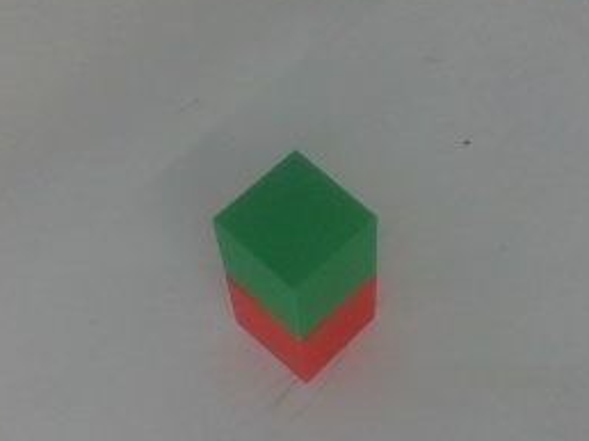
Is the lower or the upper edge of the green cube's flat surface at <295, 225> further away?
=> upper
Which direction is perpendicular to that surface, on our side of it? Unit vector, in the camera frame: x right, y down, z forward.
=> [-0.02, -0.50, -0.87]
